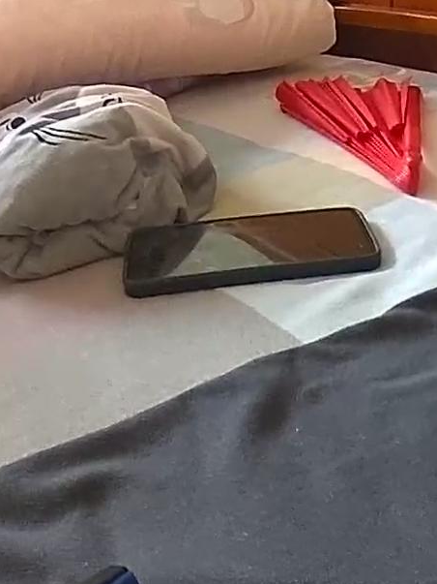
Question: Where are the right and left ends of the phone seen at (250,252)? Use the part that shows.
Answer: (381,237) and (120,270)

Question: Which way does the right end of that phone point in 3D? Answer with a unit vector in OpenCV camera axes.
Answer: (0.99, -0.13, 0.02)

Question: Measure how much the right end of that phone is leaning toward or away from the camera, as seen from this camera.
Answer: 4° away

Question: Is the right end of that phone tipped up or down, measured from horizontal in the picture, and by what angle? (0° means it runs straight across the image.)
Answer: 7° up

